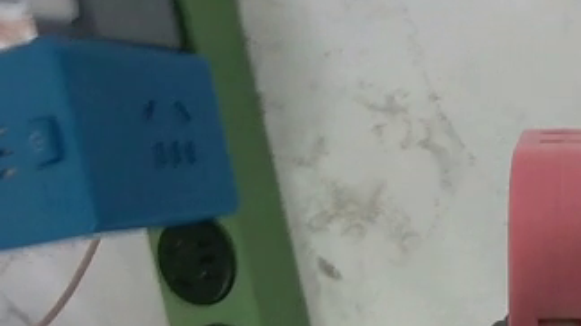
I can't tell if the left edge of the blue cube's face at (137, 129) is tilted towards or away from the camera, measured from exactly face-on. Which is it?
towards
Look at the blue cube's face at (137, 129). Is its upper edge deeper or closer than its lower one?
deeper
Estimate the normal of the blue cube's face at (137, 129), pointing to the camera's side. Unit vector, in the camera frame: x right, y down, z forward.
[0.78, -0.17, -0.60]
